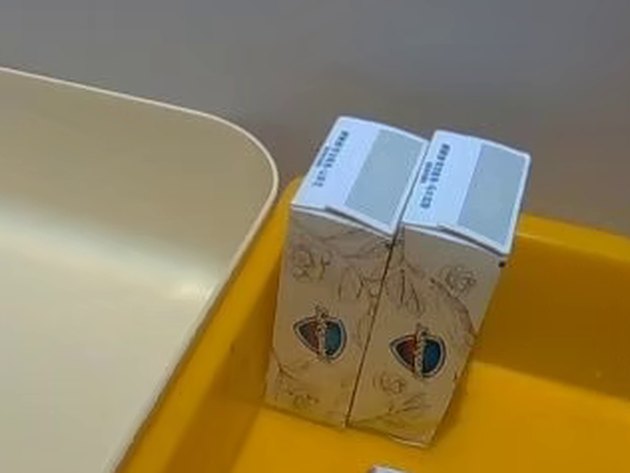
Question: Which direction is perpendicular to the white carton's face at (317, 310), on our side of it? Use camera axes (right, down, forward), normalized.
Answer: x=-0.27, y=0.54, z=-0.79

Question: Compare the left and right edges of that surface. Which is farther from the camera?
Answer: Left

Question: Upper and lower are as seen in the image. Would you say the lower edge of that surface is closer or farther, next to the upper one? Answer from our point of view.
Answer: Farther

